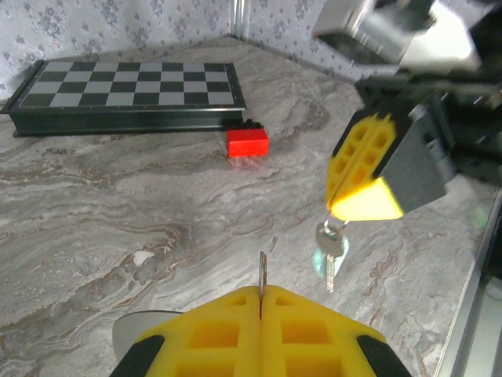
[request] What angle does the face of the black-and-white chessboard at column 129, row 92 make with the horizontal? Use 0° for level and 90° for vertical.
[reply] 0°
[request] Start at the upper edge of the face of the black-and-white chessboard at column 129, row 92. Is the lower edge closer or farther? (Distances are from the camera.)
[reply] closer
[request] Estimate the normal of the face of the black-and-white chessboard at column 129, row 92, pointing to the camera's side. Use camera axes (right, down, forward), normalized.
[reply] [0.08, -0.71, -0.70]
